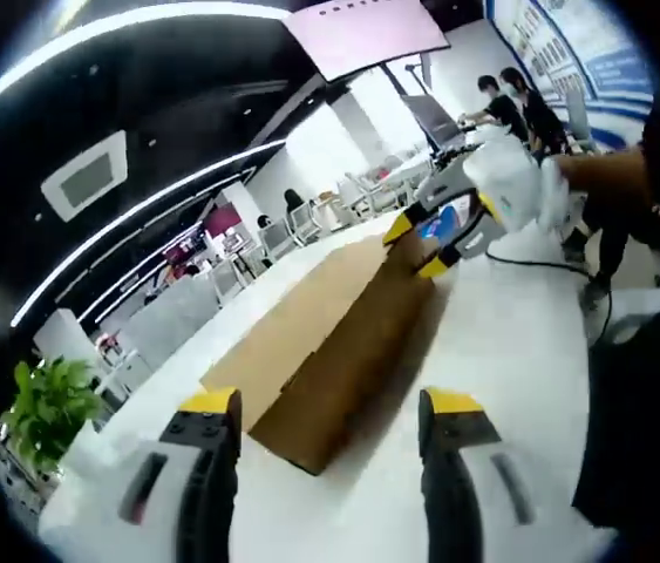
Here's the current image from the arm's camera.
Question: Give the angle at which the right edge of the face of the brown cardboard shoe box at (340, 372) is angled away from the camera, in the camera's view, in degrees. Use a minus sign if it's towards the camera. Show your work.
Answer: Normal (right, down, forward): x=0.69, y=-0.04, z=-0.72
Result: 48

